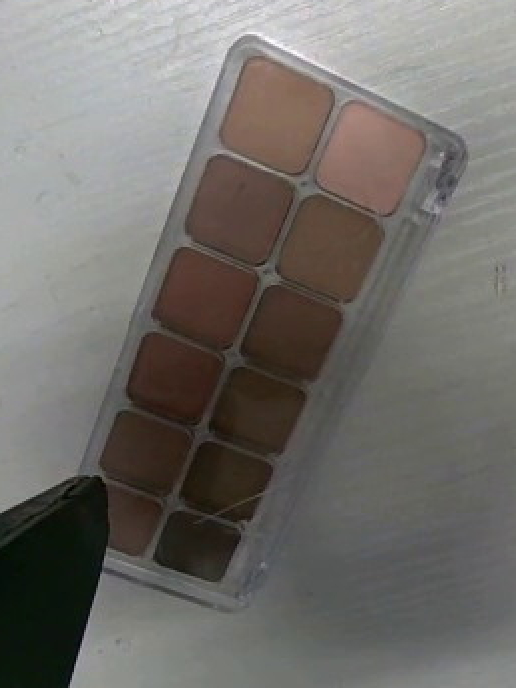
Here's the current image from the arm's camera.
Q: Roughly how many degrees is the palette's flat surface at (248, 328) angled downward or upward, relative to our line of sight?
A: 19 degrees down.
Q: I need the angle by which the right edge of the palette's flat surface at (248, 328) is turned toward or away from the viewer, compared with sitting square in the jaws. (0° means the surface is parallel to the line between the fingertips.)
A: 3 degrees away.
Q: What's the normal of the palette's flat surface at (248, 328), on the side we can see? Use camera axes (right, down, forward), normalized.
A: (-0.05, 0.34, -0.94)
